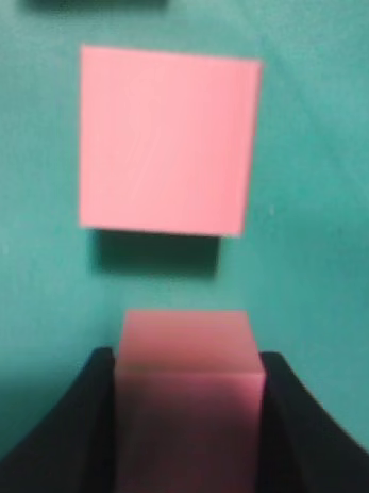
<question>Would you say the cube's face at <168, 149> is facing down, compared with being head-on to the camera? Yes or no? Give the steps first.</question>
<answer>Normal (right, down, forward): (0.03, 0.34, -0.94)
Result: yes</answer>
